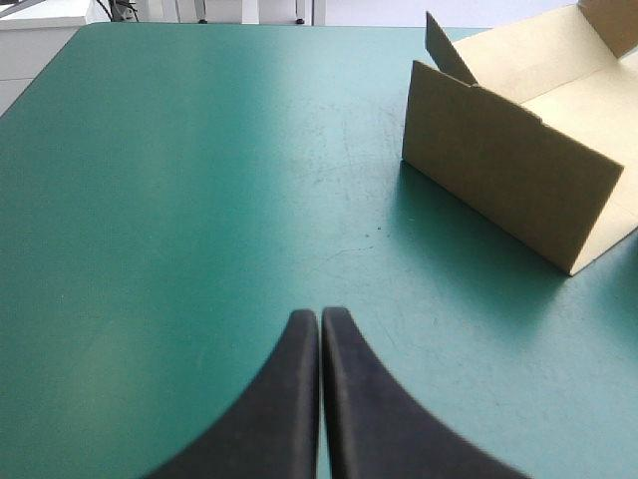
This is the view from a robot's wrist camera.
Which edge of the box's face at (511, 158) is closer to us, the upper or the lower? The upper edge
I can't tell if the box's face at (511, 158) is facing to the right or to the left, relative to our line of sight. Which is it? To the left
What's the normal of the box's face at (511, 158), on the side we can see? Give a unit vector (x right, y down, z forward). x=-0.81, y=0.45, z=-0.37
